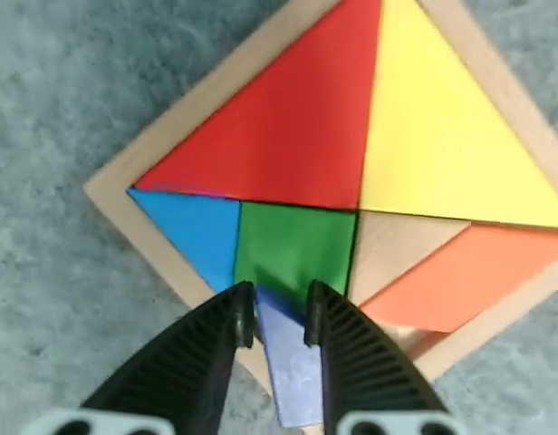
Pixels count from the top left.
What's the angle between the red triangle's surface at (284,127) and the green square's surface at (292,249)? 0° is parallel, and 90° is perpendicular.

3°.

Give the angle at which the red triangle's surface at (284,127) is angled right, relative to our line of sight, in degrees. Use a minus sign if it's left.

-1

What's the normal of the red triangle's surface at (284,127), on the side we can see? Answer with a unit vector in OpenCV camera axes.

x=-0.03, y=0.14, z=-0.99

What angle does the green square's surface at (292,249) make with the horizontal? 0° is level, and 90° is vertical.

2°.

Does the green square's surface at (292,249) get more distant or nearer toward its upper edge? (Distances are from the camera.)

Nearer.

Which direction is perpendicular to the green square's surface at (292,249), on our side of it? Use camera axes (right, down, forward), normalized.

x=-0.02, y=0.19, z=-0.98

